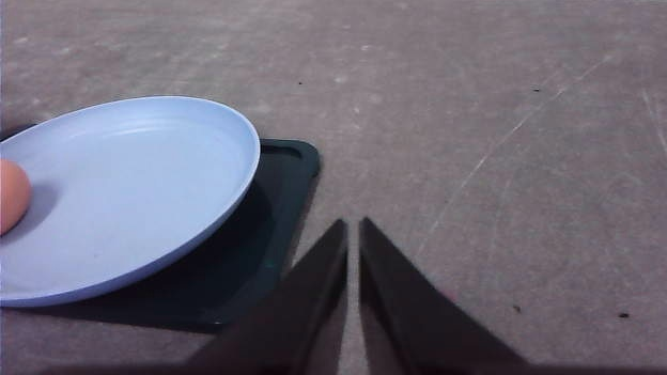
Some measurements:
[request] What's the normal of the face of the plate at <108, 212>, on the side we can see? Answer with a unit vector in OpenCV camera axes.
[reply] [-0.05, -0.76, -0.65]
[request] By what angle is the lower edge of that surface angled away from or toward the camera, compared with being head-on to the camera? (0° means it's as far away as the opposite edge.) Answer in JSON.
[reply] {"direction": "toward", "degrees": 51}
